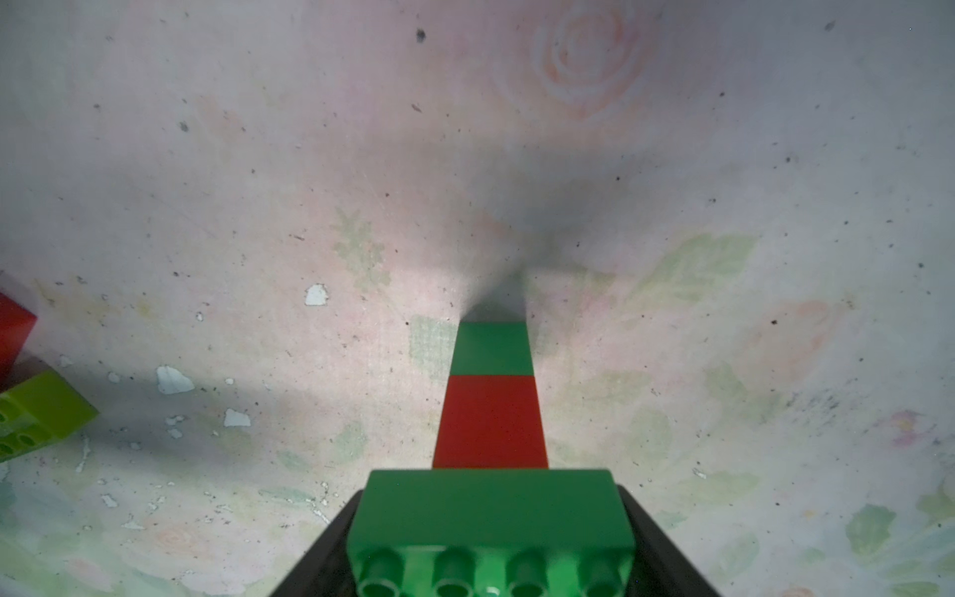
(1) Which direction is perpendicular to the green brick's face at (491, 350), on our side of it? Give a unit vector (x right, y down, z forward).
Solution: (0.00, -0.89, -0.45)
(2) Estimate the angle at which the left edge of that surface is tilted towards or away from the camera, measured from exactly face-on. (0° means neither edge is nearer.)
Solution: 2 degrees towards the camera
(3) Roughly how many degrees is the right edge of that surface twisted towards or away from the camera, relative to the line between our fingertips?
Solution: 0 degrees
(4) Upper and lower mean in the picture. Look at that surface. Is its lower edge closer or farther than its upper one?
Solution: closer
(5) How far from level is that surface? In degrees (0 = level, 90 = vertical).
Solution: 88 degrees
